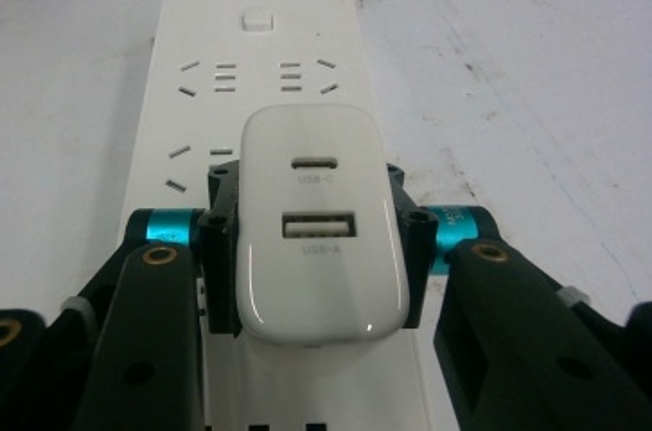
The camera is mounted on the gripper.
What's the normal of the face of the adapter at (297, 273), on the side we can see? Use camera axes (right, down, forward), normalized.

[0.09, -0.44, -0.89]

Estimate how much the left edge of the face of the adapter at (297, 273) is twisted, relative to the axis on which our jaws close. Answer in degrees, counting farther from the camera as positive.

3

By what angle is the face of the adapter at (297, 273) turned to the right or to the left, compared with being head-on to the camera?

2 degrees to the right

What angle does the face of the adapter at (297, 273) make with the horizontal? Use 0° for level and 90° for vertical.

3 degrees

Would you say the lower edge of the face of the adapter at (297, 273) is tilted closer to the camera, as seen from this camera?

yes

